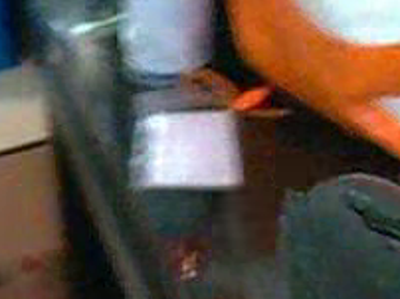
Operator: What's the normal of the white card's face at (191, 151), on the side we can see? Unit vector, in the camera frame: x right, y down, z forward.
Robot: (-0.01, -0.81, -0.58)
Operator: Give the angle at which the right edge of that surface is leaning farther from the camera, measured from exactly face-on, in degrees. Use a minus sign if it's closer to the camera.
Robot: -1
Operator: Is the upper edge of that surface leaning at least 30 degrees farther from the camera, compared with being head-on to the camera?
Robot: Yes
